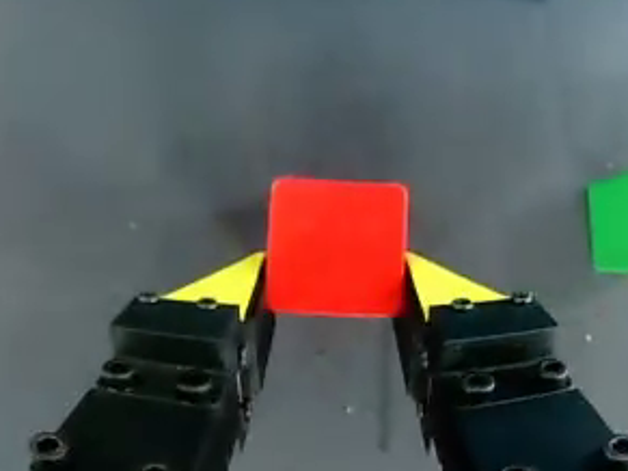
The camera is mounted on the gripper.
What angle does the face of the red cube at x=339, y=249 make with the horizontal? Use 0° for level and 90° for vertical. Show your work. Normal (right, down, forward): x=-0.06, y=0.16, z=-0.99
Up: x=0.00, y=0.00, z=-1.00
Result: 9°
